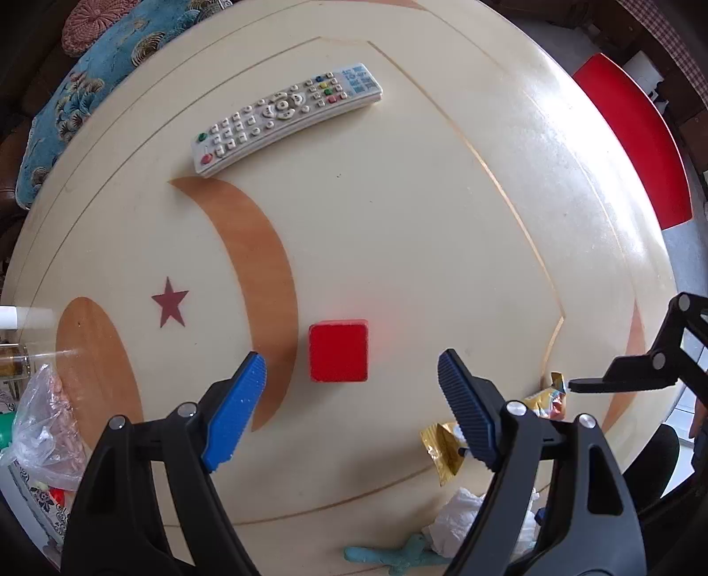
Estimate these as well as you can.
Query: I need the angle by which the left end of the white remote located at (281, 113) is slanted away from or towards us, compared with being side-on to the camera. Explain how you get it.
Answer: Ends: left (192, 164); right (378, 78)
Axis, right to left (right, down, forward): x=-0.91, y=0.41, z=0.03
Result: 0 deg
